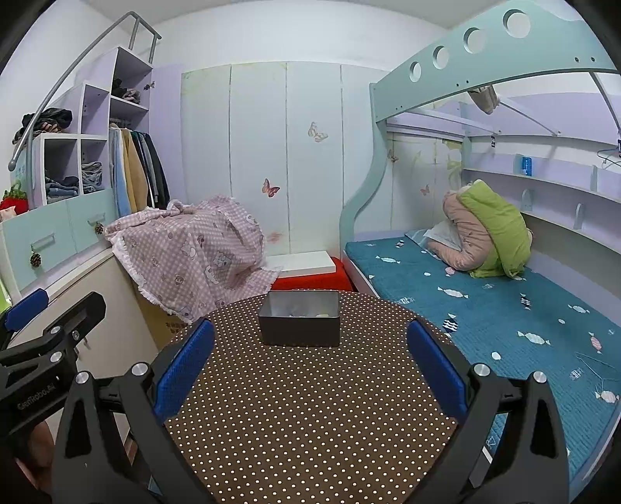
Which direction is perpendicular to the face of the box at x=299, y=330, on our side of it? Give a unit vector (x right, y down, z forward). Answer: (-0.09, 0.33, -0.94)
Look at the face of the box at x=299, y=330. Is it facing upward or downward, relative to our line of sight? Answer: Down.
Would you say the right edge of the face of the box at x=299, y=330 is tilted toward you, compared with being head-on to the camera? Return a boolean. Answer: True
